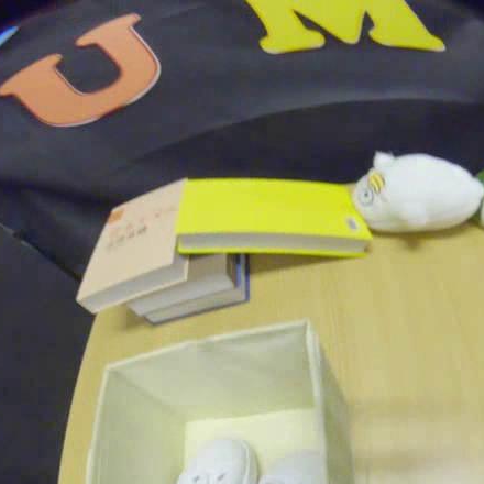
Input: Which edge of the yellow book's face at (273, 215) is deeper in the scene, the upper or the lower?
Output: The upper edge.
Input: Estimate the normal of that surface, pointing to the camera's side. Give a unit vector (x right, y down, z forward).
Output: (-0.01, -0.81, -0.58)
